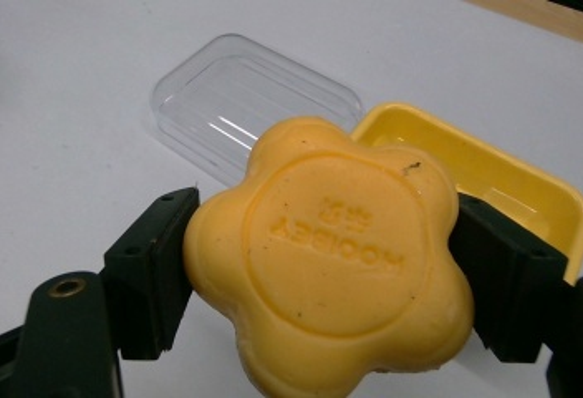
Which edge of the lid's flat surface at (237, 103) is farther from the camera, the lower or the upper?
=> the upper edge
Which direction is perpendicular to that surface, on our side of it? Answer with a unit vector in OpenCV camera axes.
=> (0.04, -0.50, -0.87)
